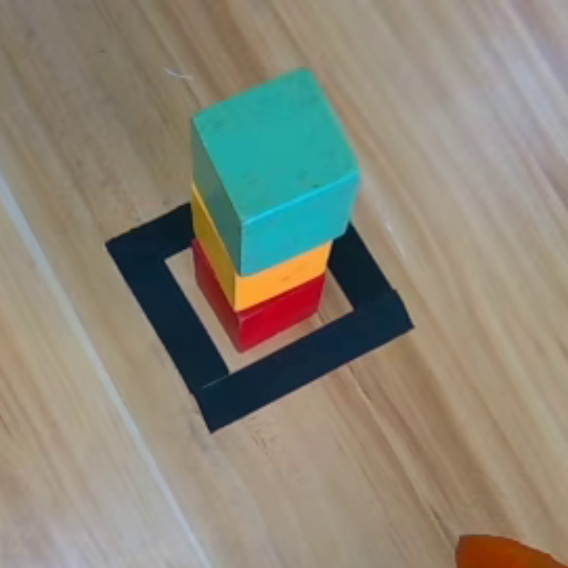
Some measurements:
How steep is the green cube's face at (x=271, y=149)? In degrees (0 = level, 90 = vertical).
2°
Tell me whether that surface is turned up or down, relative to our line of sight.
up
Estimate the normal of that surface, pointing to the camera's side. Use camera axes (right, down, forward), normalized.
x=0.06, y=-0.36, z=-0.93
